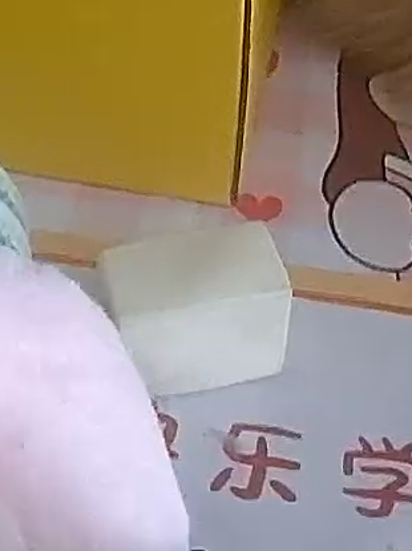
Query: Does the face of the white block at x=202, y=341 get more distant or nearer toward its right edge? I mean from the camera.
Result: more distant
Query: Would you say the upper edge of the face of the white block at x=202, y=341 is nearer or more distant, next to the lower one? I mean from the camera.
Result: nearer
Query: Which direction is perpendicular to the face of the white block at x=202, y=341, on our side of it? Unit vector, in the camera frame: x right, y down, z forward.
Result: [0.29, 0.68, -0.67]
